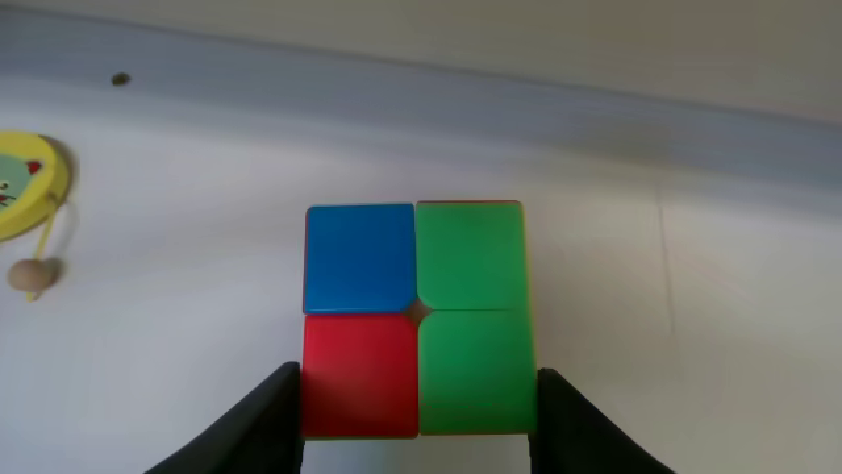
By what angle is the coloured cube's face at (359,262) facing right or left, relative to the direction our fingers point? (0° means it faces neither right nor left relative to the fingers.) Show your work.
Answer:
Normal (right, down, forward): x=-0.03, y=-0.25, z=-0.97
Fingers: x=0.01, y=-0.47, z=0.88
Result: left by 2 deg
